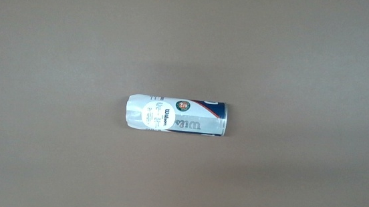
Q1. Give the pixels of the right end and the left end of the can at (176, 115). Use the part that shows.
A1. (226, 121) and (126, 110)

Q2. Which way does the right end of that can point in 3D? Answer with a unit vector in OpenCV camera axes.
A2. (0.99, 0.11, -0.01)

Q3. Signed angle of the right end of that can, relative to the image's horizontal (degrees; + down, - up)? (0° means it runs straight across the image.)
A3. 6

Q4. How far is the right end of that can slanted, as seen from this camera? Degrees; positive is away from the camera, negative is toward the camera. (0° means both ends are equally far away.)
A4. -2

